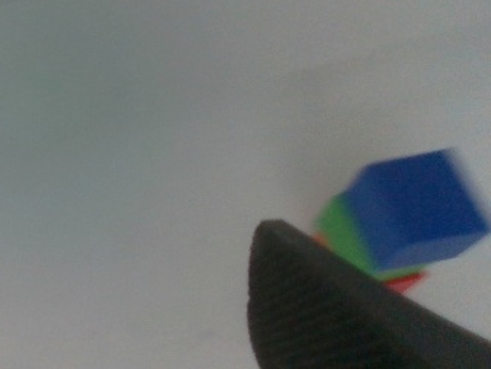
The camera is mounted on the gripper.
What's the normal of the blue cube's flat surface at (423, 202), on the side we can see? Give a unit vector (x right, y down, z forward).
[0.12, -0.40, -0.91]

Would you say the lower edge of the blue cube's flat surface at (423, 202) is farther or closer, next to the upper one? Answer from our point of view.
closer

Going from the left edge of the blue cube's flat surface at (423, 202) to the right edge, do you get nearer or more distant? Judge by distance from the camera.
more distant

